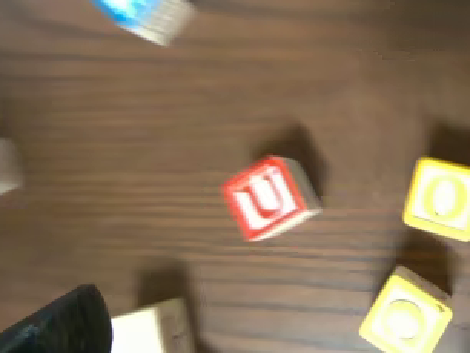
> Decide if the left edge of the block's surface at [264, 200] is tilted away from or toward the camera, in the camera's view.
Away from the camera.
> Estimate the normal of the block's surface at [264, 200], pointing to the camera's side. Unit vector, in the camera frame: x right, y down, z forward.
x=-0.39, y=-0.04, z=-0.92
